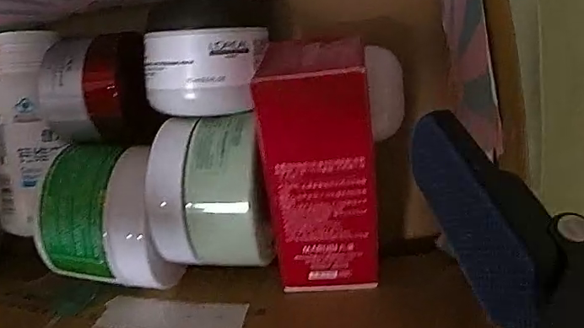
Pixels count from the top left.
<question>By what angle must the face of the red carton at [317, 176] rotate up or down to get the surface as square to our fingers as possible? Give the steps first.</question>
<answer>Normal (right, down, forward): x=-0.10, y=0.50, z=-0.86
Fingers: x=-0.17, y=-0.61, z=0.78
Result: turn it down by 7°</answer>
